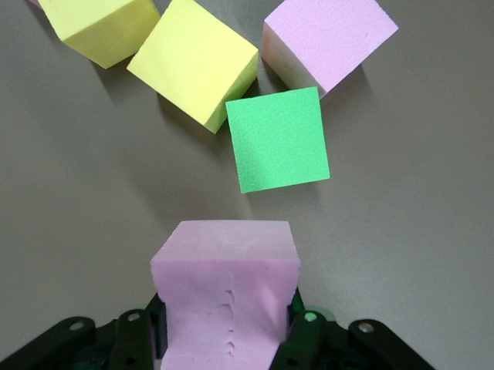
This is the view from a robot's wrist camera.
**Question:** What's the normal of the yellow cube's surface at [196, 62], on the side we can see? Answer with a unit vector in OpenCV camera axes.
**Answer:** x=-0.02, y=0.07, z=-1.00

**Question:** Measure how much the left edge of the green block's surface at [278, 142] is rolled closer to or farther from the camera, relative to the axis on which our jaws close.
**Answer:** 0 degrees.

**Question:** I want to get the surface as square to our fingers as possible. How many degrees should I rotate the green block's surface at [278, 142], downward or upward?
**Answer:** Turn it 1 degree up.

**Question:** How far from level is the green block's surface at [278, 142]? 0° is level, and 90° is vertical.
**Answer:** 0 degrees.

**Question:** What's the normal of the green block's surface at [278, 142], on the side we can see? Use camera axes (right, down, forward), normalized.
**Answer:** x=-0.01, y=0.10, z=-1.00

